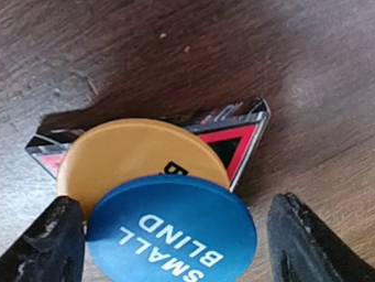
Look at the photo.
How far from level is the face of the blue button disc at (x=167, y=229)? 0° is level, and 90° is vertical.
7°
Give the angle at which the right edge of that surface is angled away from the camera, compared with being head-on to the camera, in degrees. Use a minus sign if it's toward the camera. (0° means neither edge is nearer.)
-3
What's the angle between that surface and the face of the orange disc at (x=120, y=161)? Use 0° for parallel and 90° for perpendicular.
2°
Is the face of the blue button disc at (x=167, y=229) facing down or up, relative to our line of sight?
down
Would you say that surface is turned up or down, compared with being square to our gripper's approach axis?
up
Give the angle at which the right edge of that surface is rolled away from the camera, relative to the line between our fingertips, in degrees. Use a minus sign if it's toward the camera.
-2
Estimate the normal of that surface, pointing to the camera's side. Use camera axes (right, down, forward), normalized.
x=0.00, y=0.37, z=-0.93
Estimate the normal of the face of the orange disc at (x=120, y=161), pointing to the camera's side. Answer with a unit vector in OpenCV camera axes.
x=-0.01, y=0.39, z=-0.92
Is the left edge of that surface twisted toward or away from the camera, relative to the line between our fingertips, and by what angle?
3° away
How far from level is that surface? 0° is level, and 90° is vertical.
6°
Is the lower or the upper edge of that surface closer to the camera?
upper
